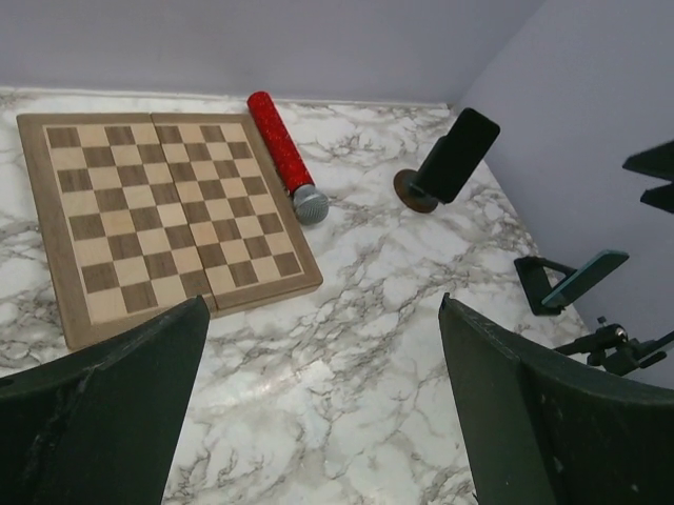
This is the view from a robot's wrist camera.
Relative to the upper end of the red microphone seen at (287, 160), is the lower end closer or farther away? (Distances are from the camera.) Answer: Closer
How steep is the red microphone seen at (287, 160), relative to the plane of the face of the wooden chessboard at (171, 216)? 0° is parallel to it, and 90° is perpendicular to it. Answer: 3 deg
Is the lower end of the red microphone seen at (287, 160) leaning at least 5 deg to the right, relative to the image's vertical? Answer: Yes
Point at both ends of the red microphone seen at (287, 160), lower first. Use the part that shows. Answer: (319, 221) and (253, 93)
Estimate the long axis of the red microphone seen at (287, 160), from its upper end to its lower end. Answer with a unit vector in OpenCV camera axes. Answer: x=0.43, y=0.83, z=-0.35
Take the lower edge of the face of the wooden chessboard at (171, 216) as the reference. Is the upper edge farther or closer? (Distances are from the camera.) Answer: Farther
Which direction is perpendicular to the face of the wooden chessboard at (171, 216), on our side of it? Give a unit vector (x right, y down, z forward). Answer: x=0.42, y=-0.47, z=-0.77
